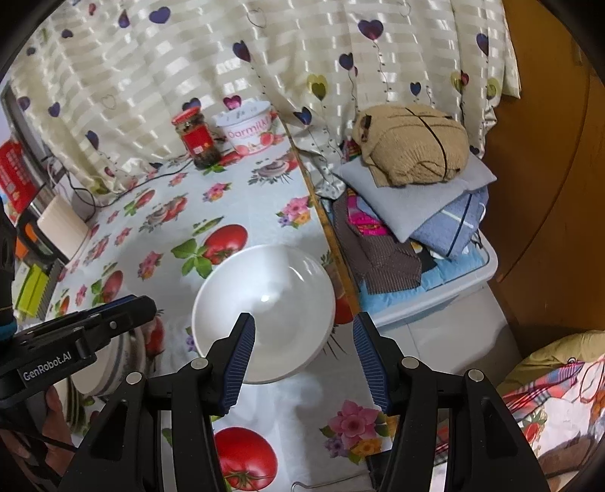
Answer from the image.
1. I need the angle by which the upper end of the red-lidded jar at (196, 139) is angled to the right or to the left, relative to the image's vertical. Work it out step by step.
Ends: upper (183, 111); lower (210, 167)
Result: To the left by 26°
